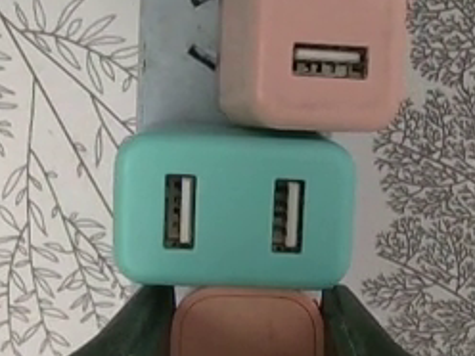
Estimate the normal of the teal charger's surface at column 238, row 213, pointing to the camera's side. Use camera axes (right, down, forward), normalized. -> [0.04, 0.05, -1.00]
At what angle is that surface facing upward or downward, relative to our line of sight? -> Down by 5 degrees
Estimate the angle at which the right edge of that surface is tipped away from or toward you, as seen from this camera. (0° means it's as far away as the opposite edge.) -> Away by 2 degrees
